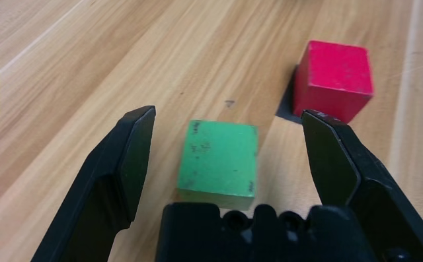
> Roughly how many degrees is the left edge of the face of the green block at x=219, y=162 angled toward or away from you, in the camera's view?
Away by 1°.
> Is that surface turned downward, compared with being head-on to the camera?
No.
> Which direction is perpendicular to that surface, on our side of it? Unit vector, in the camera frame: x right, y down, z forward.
(-0.04, -0.44, -0.90)
